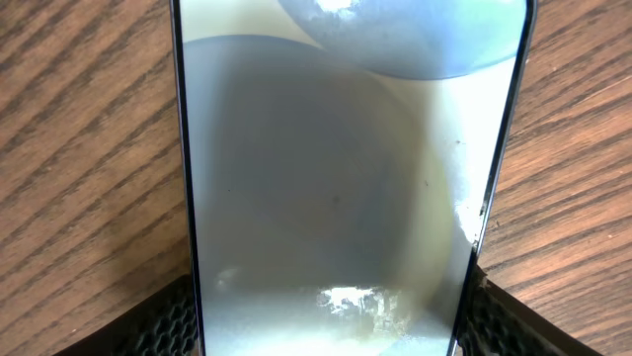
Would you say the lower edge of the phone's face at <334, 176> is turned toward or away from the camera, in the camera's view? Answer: away
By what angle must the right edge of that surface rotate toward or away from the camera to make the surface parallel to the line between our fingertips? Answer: 0°
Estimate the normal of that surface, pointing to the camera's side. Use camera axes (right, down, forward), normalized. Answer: x=-0.01, y=0.32, z=-0.95
